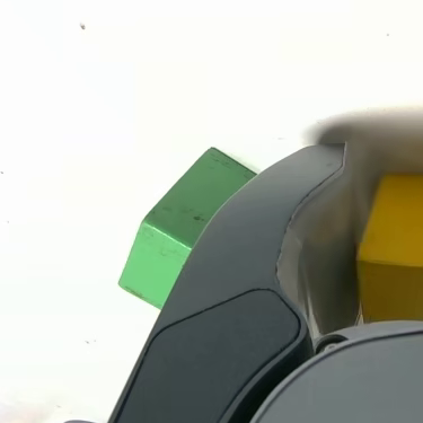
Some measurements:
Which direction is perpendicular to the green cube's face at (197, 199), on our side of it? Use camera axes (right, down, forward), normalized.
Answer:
[0.13, -0.59, -0.80]
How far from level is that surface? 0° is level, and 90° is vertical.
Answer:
84°
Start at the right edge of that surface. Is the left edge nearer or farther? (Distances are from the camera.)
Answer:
Nearer
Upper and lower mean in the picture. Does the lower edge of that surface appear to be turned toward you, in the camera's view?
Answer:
Yes
